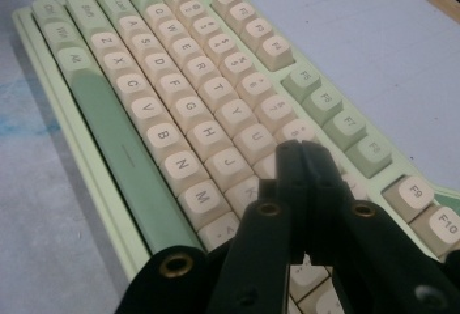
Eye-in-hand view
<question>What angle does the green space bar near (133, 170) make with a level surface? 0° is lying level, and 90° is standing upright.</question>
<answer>0 deg</answer>
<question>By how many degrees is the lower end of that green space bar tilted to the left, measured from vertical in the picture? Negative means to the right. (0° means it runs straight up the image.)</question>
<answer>-29</answer>
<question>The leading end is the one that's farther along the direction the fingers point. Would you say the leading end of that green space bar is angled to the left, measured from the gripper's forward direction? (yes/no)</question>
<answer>yes</answer>
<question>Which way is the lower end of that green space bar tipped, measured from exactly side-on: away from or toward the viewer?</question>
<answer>toward the viewer</answer>
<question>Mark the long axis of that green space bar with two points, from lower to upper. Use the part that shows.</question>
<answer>(182, 258) and (79, 72)</answer>
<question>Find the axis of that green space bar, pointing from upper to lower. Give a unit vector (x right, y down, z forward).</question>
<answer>x=0.53, y=0.73, z=-0.43</answer>
